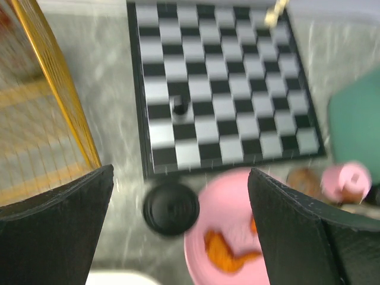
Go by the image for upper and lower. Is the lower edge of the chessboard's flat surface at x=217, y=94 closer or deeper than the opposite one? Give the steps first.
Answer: Normal (right, down, forward): x=0.20, y=-0.23, z=-0.95
Result: Closer.
